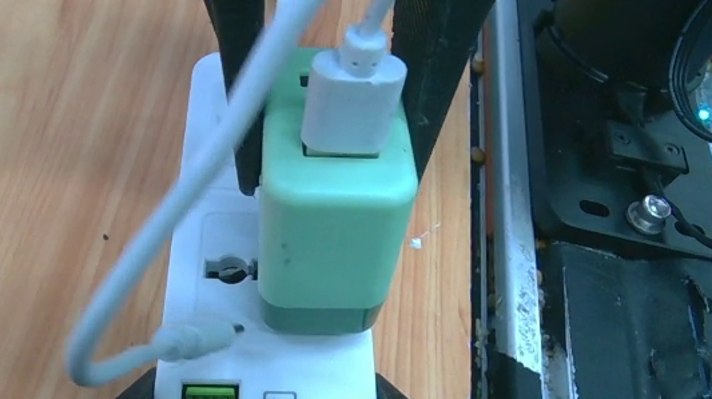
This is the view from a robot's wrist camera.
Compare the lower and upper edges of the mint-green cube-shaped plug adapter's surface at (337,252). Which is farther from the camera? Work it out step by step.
Normal (right, down, forward): [0.05, 0.71, -0.70]
Result: lower

